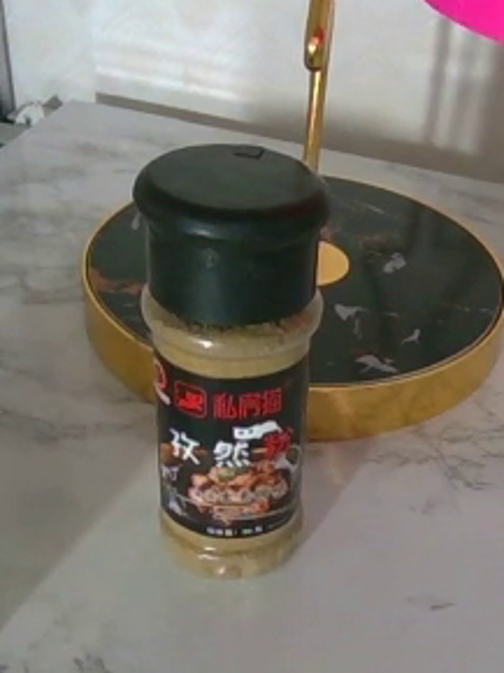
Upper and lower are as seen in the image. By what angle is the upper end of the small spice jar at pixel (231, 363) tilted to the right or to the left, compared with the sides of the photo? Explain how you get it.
Ends: upper (239, 146); lower (224, 576)
Result: 2 degrees right
